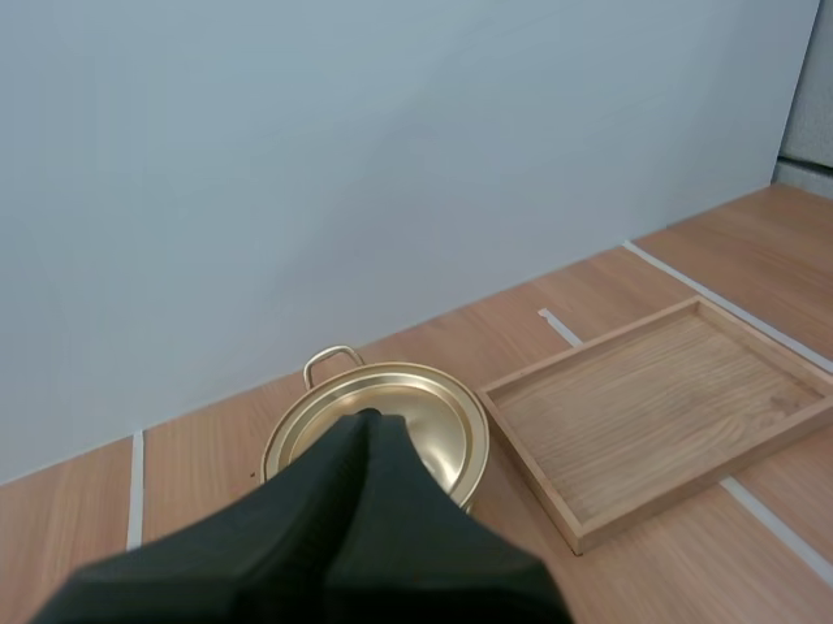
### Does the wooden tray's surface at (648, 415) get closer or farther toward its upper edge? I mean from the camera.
farther

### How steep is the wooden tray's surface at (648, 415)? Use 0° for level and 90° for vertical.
2°

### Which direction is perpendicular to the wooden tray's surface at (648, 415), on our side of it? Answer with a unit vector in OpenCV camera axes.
x=-0.17, y=-0.78, z=-0.61

